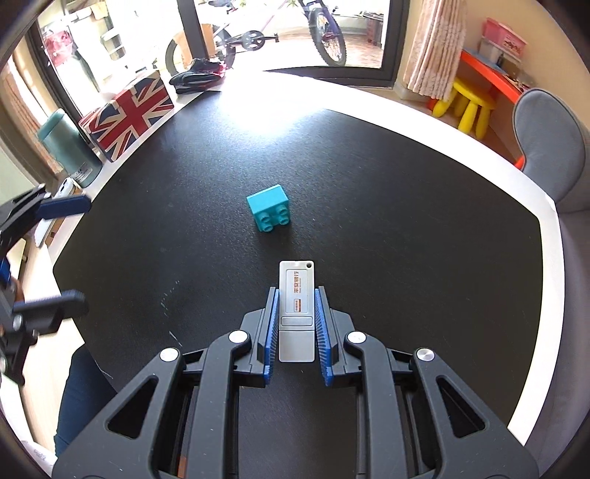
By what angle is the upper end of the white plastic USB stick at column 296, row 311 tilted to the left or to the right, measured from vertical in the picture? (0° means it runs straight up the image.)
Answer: 1 degree left.
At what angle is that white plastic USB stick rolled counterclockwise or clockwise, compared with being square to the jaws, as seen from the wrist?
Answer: 2 degrees CCW.
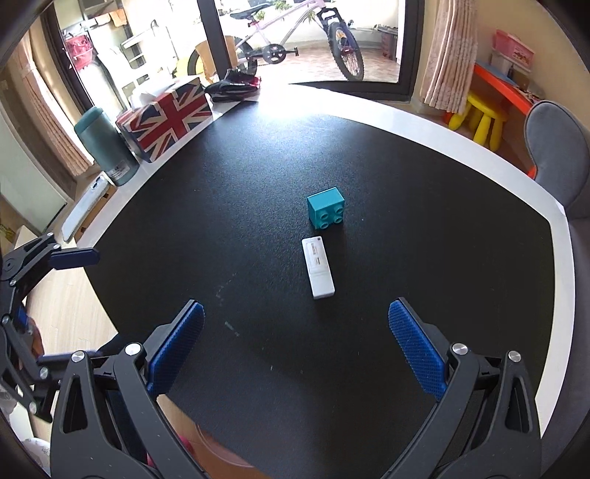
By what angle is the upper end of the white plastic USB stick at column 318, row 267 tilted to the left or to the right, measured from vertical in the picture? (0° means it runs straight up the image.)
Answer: 14 degrees left.
